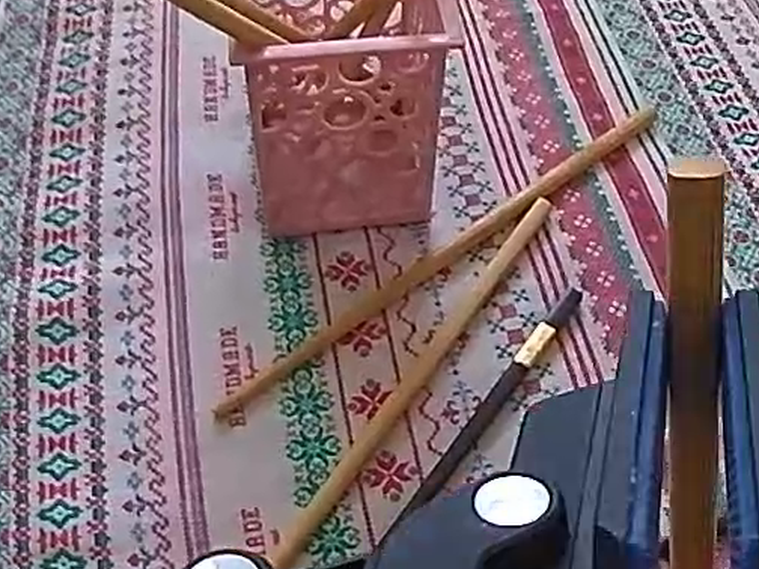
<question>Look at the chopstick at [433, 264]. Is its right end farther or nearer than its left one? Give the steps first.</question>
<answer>Ends: right [656, 110]; left [213, 416]
Axis, left to right (right, down, forward): (0.78, -0.53, 0.35)
Result: Farther.</answer>
